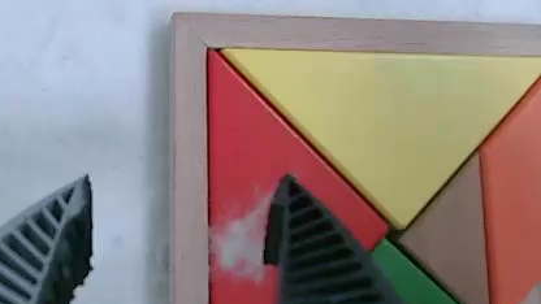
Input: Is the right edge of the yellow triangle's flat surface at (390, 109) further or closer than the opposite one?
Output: Further
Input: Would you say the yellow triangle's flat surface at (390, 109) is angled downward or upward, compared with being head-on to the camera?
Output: Up
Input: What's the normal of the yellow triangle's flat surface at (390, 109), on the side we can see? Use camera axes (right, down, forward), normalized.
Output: x=0.30, y=-0.08, z=-0.95
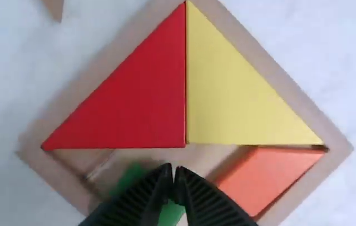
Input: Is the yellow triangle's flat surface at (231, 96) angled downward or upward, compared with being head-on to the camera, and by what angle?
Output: Up by 5°
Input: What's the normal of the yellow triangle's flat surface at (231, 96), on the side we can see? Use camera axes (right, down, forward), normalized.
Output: x=0.06, y=-0.02, z=-1.00
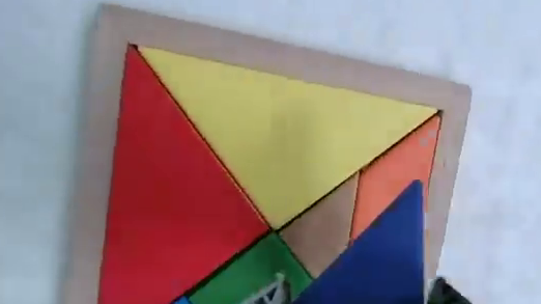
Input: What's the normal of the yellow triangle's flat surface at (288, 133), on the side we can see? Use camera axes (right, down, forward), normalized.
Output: x=0.11, y=-0.04, z=-0.99
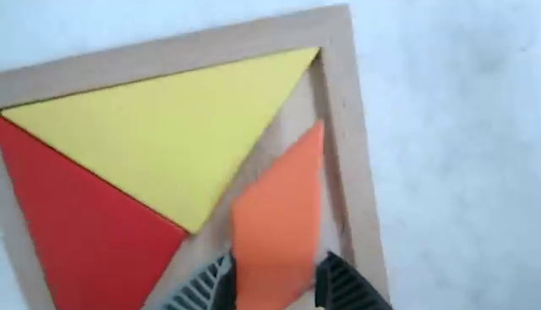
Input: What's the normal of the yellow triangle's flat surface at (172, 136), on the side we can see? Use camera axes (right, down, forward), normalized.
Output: x=0.01, y=0.05, z=-1.00
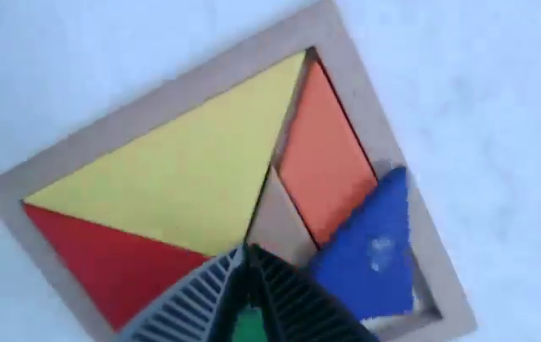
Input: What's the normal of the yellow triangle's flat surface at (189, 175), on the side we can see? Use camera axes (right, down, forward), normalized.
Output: x=-0.03, y=0.22, z=-0.97
